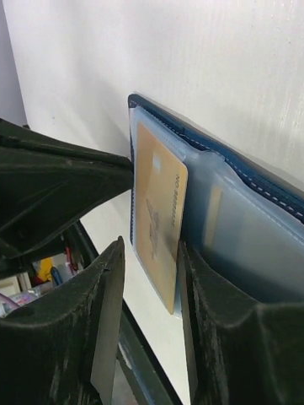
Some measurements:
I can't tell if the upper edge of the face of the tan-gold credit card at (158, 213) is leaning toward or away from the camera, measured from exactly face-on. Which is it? Toward the camera.
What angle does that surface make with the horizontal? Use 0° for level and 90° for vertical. 4 deg.
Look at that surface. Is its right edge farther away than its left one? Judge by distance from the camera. No.
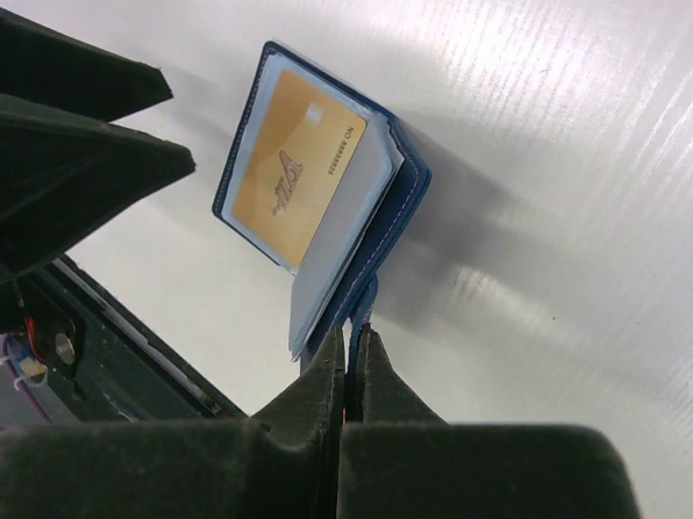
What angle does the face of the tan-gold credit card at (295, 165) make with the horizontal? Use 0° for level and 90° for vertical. 2 deg.
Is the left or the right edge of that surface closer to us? The right edge.
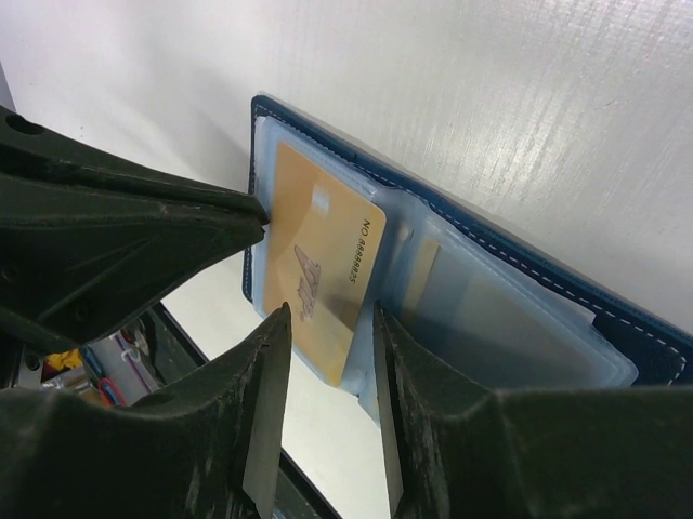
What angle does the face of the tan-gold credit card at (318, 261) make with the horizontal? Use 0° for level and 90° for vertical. 3 deg.
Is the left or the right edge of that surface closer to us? The right edge.
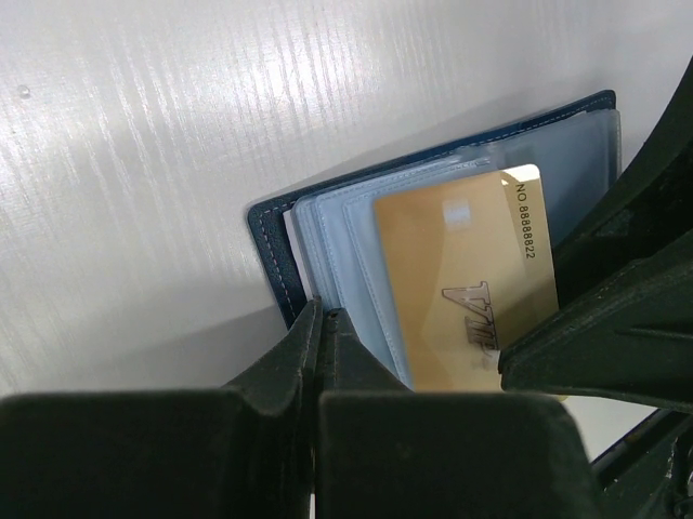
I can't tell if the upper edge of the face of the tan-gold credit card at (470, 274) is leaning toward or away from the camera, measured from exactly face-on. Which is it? Toward the camera.
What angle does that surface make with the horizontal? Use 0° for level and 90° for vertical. 37 deg.
